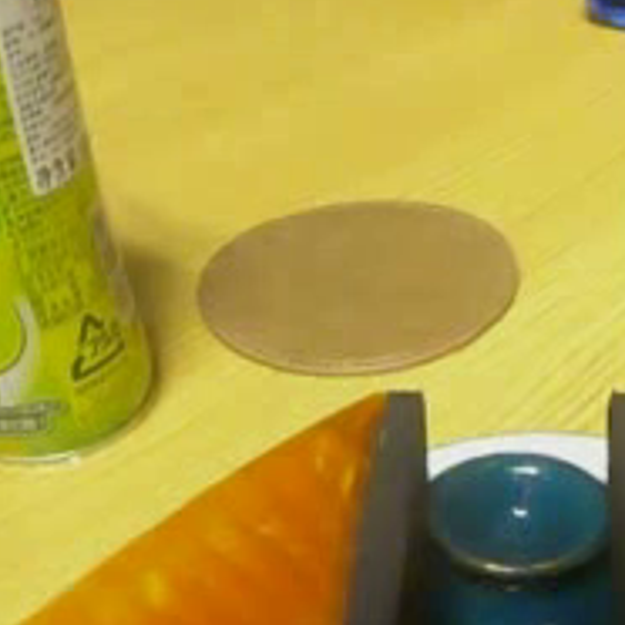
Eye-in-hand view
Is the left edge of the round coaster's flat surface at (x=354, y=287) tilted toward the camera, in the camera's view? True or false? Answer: False
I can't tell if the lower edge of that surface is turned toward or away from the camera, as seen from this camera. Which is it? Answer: Toward the camera
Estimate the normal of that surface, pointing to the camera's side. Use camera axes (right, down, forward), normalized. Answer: (-0.16, -0.78, -0.60)
